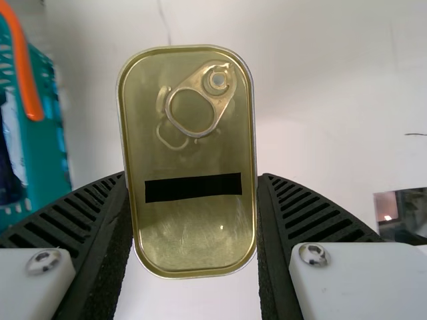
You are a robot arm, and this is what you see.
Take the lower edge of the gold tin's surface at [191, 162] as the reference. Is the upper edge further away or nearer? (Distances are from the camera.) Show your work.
Normal (right, down, forward): (0.04, 0.13, -0.99)
Result: nearer

